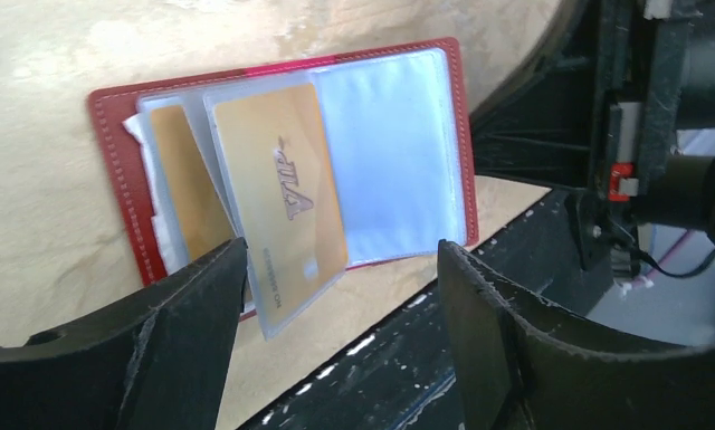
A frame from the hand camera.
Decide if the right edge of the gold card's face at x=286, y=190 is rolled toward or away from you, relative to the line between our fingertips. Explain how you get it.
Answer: Normal (right, down, forward): x=0.85, y=0.00, z=-0.52
Line between the fingertips: x=1.00, y=0.00, z=0.00
Result: away
